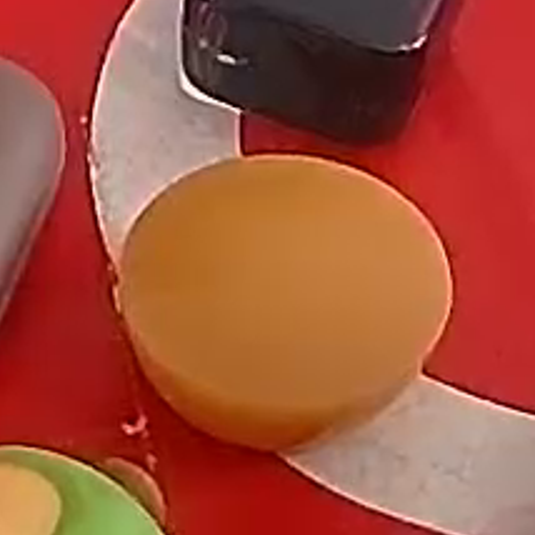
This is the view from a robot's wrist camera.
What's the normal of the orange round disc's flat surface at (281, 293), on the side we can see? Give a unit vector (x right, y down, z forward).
[0.11, -0.57, -0.82]
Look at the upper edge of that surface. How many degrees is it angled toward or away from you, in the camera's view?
34° away from me
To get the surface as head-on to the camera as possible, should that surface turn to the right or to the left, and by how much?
Turn it 8° to the left
